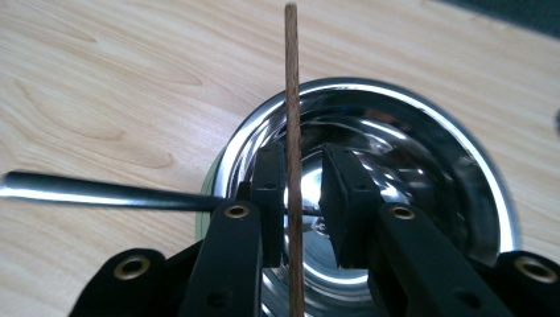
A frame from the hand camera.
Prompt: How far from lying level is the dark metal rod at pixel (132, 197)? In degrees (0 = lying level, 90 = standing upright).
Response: 32°

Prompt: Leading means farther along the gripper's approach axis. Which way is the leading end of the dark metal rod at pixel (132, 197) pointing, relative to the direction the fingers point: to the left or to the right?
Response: right

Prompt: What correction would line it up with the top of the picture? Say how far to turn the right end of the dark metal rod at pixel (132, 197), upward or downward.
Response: turn it up by 5°

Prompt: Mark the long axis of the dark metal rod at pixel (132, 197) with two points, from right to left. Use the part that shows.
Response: (229, 206) and (0, 185)

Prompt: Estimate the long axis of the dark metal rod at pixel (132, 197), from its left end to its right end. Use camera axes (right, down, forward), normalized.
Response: (0.83, 0.17, 0.53)

